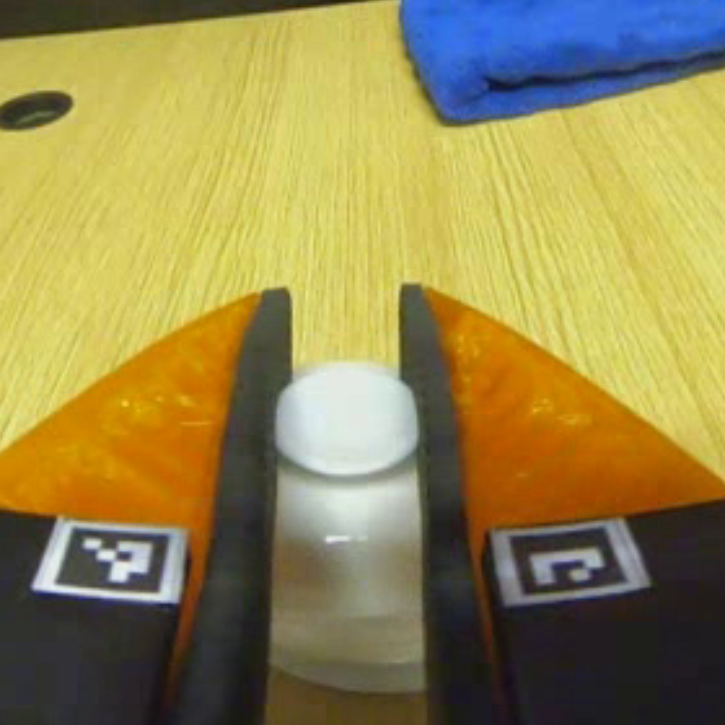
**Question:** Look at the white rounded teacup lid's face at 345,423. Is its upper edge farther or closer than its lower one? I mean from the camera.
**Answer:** Farther

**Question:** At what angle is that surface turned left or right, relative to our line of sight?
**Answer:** Left by 3 deg

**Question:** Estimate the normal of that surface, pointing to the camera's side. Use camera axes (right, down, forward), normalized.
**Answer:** [-0.03, -0.66, -0.75]

